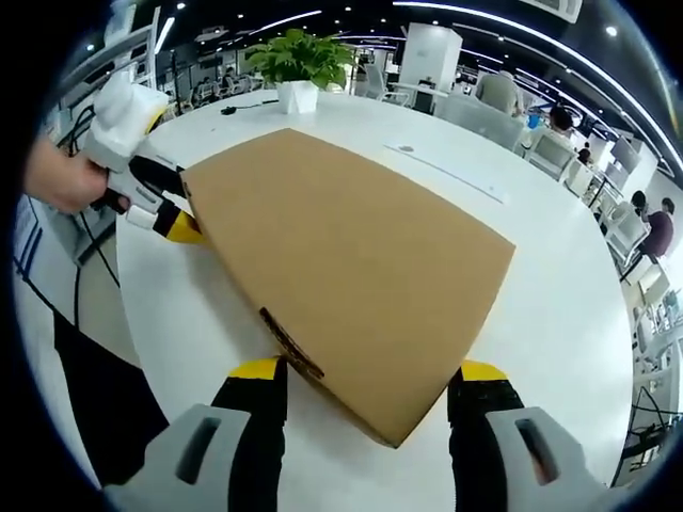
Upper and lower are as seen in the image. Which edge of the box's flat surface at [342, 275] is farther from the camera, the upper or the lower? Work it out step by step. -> Normal (right, down, forward): (0.03, -0.65, -0.76)
Result: Upper.
